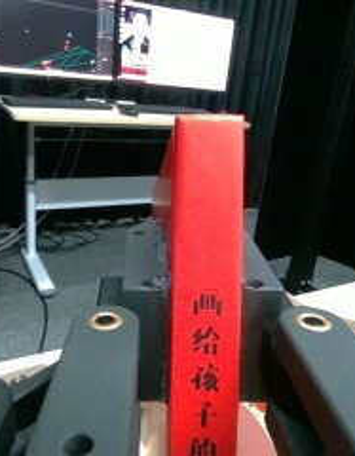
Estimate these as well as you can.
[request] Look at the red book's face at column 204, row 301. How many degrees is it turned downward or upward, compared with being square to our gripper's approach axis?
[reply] 14° up
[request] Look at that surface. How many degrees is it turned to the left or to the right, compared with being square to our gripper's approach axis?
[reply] 3° right
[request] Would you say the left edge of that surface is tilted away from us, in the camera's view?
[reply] No
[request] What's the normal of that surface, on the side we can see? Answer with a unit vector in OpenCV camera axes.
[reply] [0.13, 0.05, -0.99]
